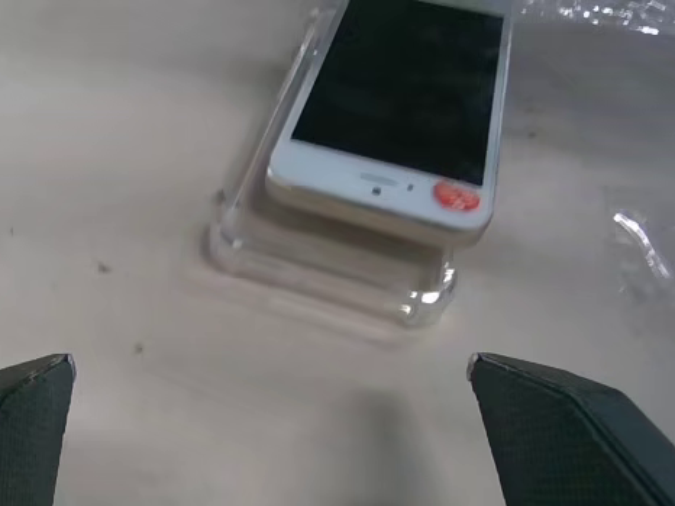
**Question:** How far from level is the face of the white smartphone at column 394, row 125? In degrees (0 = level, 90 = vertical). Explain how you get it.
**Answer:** Normal (right, down, forward): [0.18, -0.66, -0.73]
Up: [0.21, -0.69, -0.70]
Result: 3°

